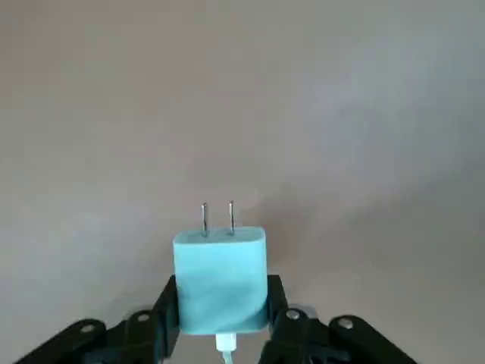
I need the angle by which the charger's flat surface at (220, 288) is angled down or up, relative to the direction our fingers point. 4° up
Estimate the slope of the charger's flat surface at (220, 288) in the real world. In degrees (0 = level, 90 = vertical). 4°
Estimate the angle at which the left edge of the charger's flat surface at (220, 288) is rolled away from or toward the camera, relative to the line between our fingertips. 2° away
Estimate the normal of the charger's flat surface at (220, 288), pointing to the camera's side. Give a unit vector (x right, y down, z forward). [-0.05, 0.05, -1.00]
